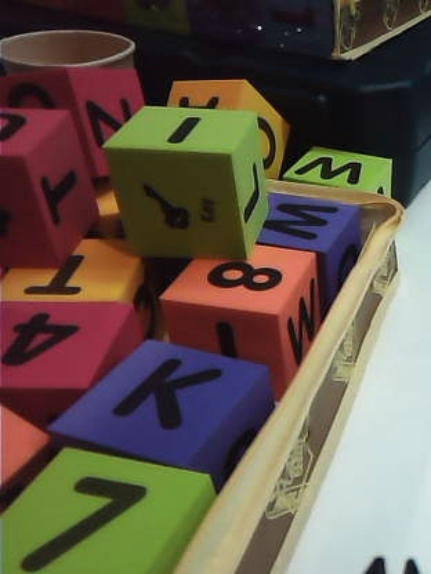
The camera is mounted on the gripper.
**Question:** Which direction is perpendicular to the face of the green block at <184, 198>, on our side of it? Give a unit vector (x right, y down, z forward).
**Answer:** x=-0.30, y=0.57, z=-0.77

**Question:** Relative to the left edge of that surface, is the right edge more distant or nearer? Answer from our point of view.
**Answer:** nearer

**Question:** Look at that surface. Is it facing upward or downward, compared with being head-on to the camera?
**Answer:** down

